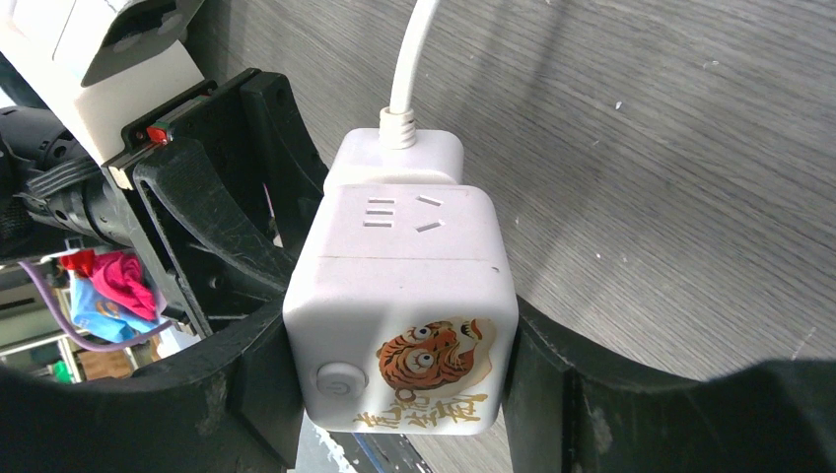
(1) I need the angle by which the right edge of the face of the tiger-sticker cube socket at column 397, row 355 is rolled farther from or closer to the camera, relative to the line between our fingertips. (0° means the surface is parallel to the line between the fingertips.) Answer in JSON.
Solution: {"direction": "closer", "degrees": 1}
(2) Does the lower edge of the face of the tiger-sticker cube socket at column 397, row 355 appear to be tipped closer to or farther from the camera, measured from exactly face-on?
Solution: Farther
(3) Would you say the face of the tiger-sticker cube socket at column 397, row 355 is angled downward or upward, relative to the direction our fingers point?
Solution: Up
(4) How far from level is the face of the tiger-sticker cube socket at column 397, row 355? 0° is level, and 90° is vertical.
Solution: 46 degrees
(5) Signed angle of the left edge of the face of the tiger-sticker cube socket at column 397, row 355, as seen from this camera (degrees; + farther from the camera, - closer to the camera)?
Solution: 4
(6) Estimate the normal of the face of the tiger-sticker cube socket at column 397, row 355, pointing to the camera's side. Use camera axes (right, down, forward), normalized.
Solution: (-0.01, 0.51, -0.86)
